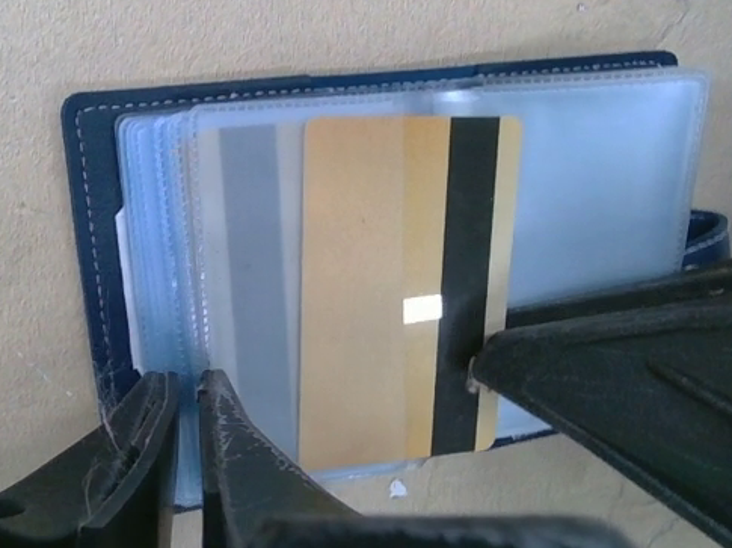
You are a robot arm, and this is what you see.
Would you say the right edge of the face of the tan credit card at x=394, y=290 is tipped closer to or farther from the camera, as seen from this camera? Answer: Farther from the camera
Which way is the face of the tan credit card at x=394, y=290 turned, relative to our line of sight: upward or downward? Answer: Downward
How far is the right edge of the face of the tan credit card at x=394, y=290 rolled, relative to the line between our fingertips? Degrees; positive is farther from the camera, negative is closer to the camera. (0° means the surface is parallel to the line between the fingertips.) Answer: 9
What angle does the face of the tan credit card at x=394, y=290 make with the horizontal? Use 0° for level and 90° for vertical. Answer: 6 degrees
